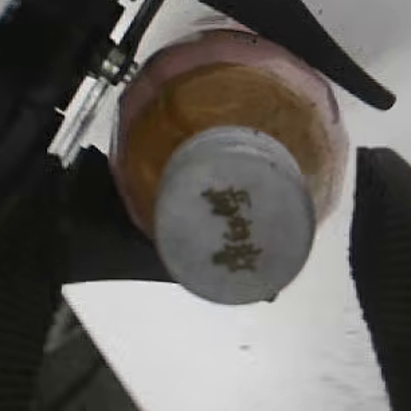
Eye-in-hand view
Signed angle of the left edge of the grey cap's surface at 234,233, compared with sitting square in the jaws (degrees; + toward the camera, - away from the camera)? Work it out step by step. Normal (right, down, forward): x=-0.03, y=0.27, z=-0.96
Line between the fingertips: x=1.00, y=-0.01, z=0.01
Result: -2
